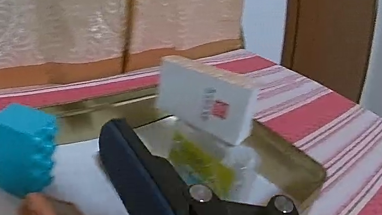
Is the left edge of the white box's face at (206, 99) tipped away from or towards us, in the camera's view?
away
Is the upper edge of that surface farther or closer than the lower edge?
closer
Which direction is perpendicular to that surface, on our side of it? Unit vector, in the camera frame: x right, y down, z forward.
(-0.48, 0.28, -0.83)
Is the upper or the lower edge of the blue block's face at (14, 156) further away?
lower
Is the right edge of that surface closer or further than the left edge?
closer
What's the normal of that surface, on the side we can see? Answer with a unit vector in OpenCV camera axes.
(-0.08, 0.42, -0.90)
